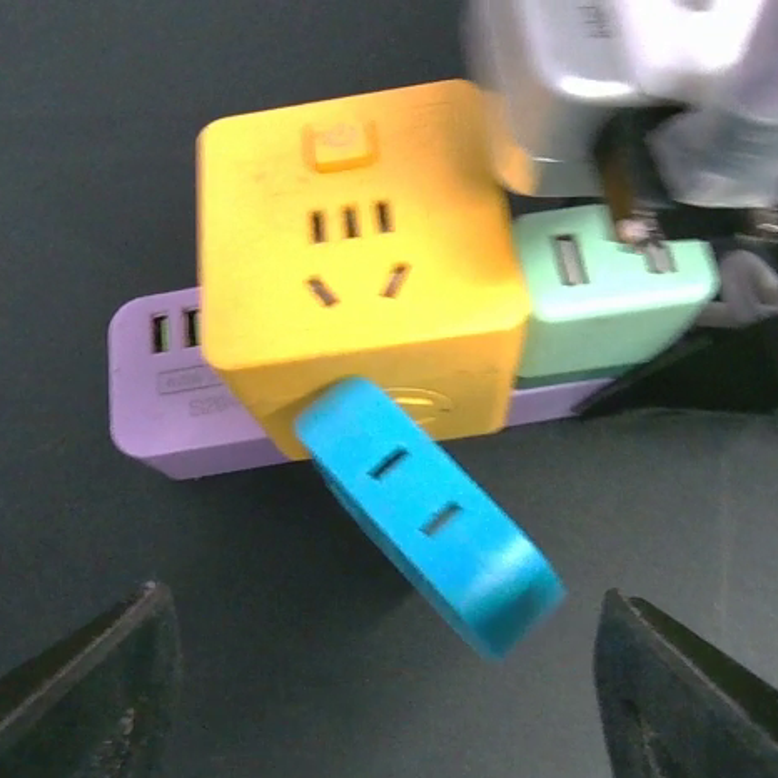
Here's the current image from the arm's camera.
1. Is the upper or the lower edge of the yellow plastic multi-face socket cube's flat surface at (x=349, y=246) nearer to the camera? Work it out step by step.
Normal (right, down, forward): [-0.09, -0.31, -0.95]
Result: lower
